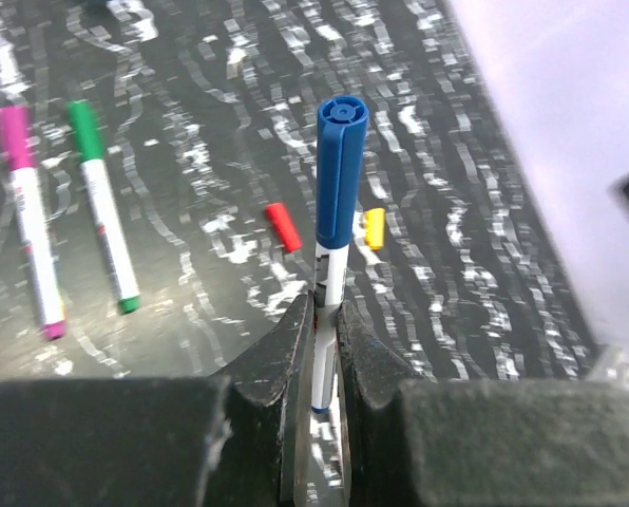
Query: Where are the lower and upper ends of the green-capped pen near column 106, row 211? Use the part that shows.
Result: column 133, row 311 and column 76, row 101
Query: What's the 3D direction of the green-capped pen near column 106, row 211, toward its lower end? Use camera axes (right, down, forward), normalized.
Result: (0.31, 0.94, -0.12)
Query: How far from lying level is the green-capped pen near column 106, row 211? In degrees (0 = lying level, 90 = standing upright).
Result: 0 degrees.
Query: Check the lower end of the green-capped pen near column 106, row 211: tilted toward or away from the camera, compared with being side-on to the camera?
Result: Toward.
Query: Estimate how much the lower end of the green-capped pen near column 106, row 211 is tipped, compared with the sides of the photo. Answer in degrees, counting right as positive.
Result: 15
